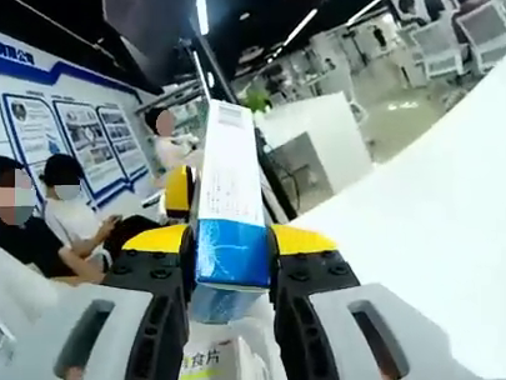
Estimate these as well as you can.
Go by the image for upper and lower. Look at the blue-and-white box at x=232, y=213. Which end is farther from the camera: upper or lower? The upper end.
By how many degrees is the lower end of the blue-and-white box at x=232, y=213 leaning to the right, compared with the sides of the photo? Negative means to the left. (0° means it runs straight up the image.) 0
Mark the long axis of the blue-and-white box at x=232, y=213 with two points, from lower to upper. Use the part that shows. x=232, y=323 and x=231, y=102
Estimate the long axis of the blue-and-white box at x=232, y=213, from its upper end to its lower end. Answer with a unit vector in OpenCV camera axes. (0.07, 0.71, -0.70)
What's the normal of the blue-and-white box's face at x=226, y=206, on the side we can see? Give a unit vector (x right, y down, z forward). (0.20, -0.72, -0.67)
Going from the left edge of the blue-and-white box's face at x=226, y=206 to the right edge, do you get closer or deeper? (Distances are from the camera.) Deeper.
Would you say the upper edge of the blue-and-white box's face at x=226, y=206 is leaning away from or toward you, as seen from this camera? Away from me.
